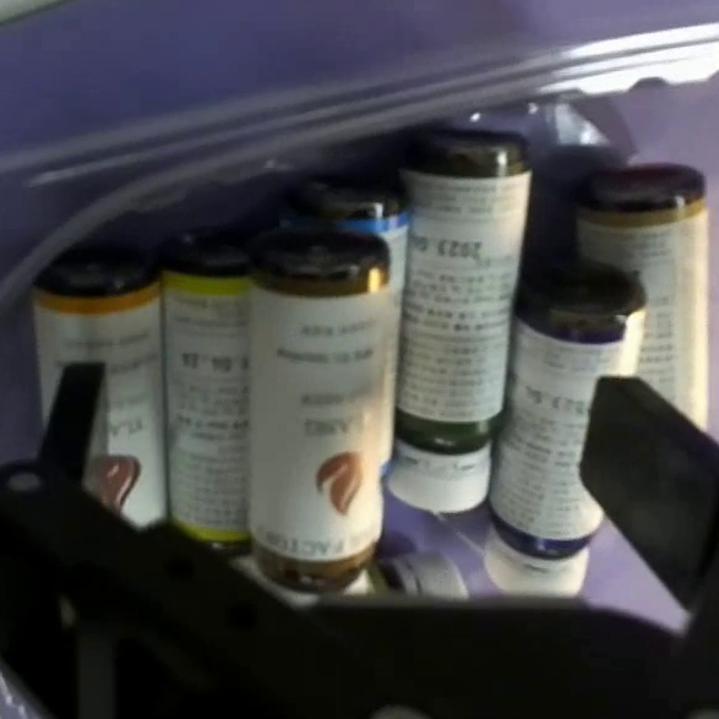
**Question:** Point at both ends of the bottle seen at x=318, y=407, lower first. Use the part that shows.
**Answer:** x=313, y=592 and x=322, y=230

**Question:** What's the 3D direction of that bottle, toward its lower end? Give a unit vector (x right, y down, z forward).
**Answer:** [-0.04, 0.91, 0.42]

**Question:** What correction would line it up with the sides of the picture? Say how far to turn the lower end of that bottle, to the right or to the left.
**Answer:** Turn it 1° to the right.

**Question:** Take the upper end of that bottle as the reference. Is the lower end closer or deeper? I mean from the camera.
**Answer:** Deeper.

